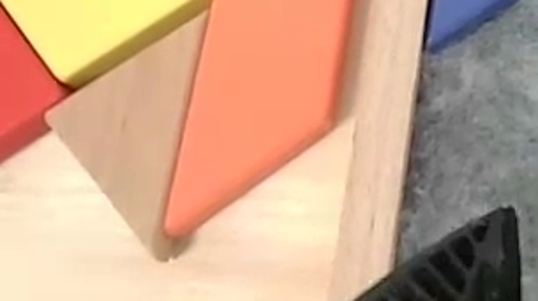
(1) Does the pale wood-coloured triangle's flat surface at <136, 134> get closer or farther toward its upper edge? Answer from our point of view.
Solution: Farther
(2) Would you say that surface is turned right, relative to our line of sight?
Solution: No
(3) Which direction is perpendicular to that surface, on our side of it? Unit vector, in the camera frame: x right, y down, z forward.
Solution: (-0.20, -0.16, -0.97)
